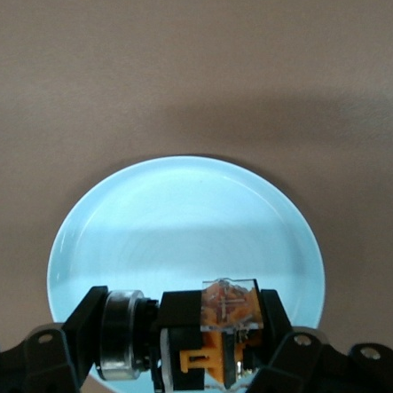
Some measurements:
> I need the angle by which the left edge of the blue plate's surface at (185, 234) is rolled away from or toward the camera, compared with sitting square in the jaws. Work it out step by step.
Normal (right, down, forward): (-0.03, 0.27, -0.96)
Line between the fingertips: (1.00, -0.02, -0.03)
Result: 0°
